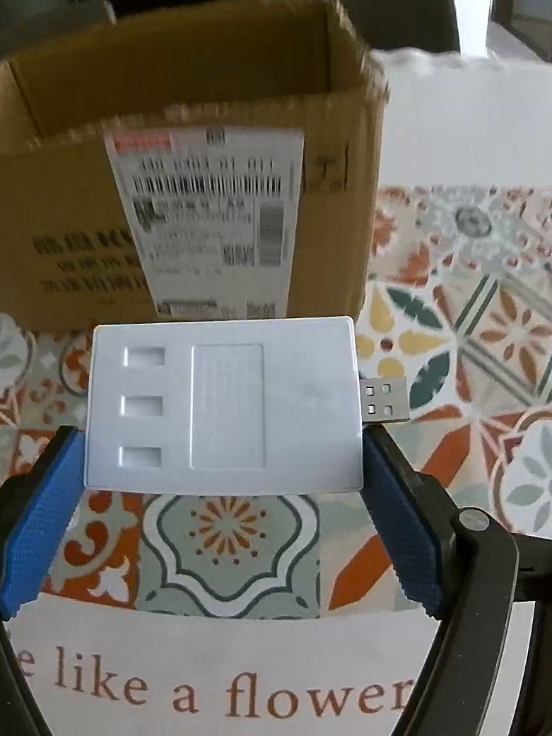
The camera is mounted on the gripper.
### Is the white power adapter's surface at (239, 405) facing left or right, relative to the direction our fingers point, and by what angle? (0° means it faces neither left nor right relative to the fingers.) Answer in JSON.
{"direction": "left", "degrees": 8}

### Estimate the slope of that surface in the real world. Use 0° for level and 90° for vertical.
15 deg.

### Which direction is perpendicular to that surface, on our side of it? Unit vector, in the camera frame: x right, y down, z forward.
x=0.00, y=-0.21, z=-0.98

